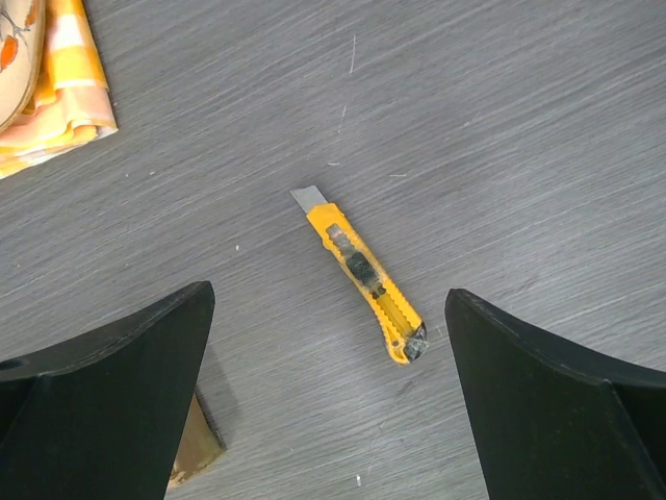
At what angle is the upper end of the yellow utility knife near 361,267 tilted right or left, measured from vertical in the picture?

left by 36 degrees

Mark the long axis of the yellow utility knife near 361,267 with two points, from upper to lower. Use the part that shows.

301,184 and 423,353

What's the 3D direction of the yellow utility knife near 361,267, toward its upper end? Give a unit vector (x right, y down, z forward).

x=-0.58, y=-0.81, z=0.11

